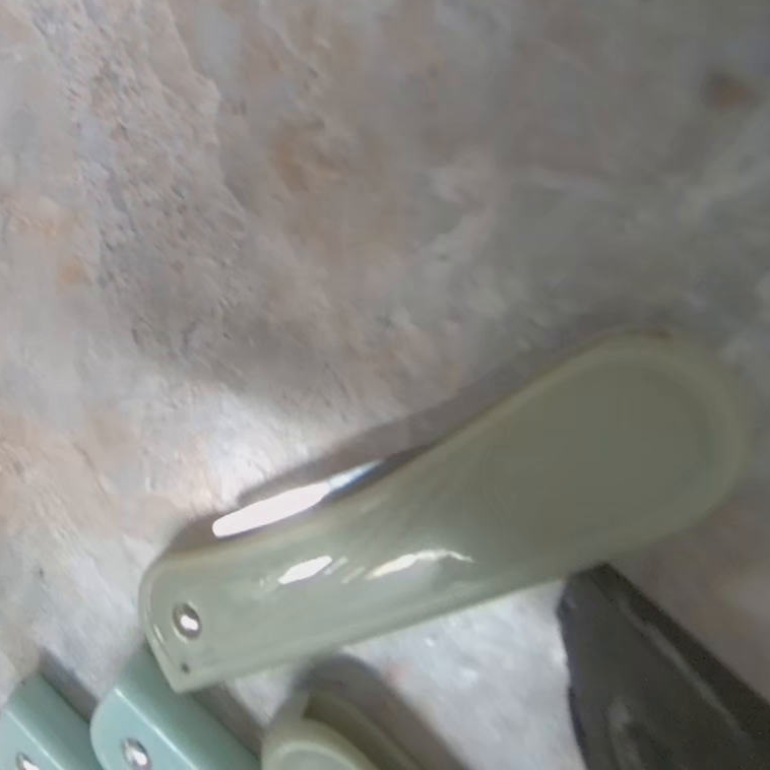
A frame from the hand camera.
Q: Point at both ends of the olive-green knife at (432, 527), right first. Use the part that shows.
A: (745, 402) and (145, 641)
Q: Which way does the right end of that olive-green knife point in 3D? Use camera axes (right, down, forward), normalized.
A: x=0.83, y=-0.42, z=-0.36
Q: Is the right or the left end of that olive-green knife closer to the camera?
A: right
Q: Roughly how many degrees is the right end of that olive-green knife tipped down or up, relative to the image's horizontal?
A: up by 22 degrees
